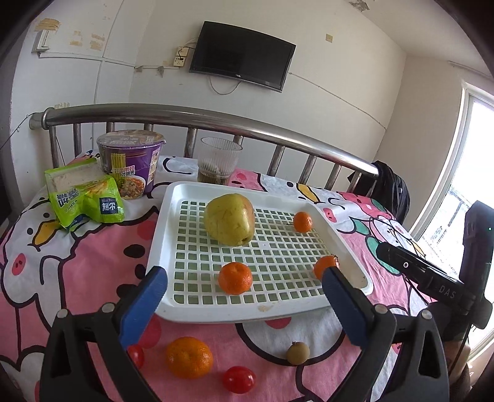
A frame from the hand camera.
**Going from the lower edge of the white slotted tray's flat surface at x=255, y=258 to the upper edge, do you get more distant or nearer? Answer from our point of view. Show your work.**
Normal (right, down, forward): (0.27, -0.84, -0.48)
Result: More distant.

